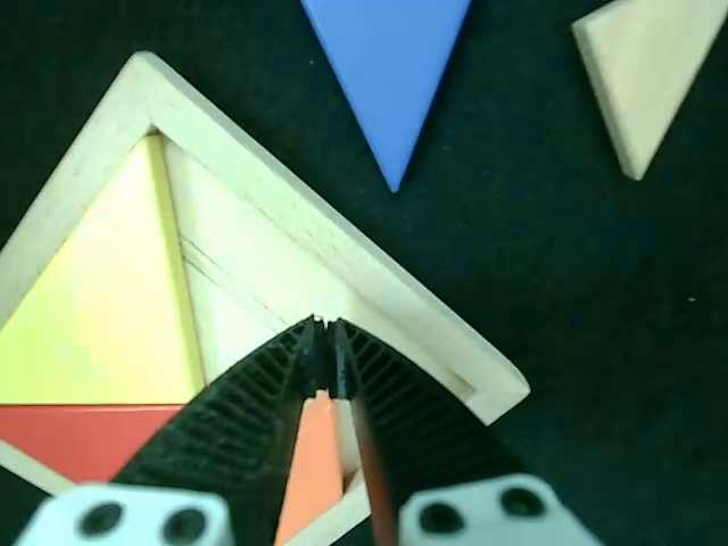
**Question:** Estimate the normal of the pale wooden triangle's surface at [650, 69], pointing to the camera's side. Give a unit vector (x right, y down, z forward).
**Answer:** [0.01, 0.40, -0.92]

